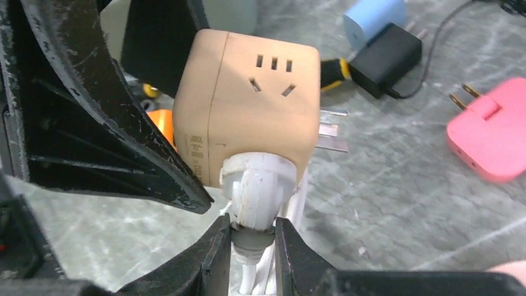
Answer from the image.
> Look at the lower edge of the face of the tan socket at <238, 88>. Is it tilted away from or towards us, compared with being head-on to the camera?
Towards.
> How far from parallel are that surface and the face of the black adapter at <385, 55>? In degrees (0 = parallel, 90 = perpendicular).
28°.
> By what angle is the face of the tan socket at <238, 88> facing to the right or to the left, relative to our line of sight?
1° right.
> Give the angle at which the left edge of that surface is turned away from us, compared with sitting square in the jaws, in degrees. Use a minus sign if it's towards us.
-6
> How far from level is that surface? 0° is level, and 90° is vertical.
28°.
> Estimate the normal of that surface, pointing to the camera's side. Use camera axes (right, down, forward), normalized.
x=0.08, y=-0.52, z=-0.85
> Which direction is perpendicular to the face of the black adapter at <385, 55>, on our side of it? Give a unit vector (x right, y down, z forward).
x=-0.39, y=-0.38, z=-0.84
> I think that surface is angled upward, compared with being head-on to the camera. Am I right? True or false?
True.
